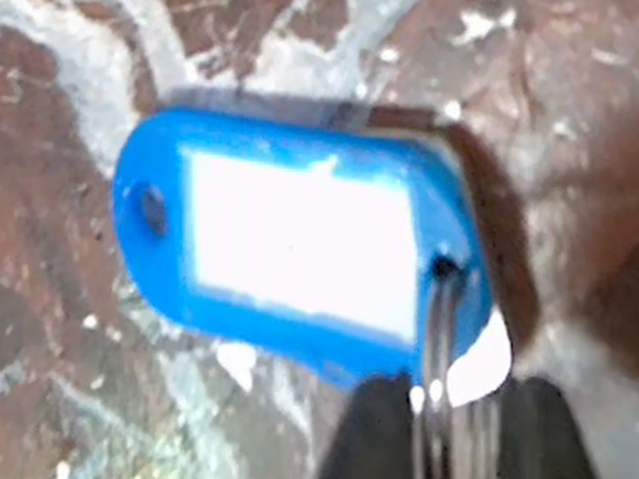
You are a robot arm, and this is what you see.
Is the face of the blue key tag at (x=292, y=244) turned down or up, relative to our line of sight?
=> down
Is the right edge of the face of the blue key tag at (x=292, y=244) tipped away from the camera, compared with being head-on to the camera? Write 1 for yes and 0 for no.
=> 0
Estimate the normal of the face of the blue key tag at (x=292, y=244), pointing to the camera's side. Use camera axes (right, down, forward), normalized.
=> [-0.59, 0.37, -0.72]
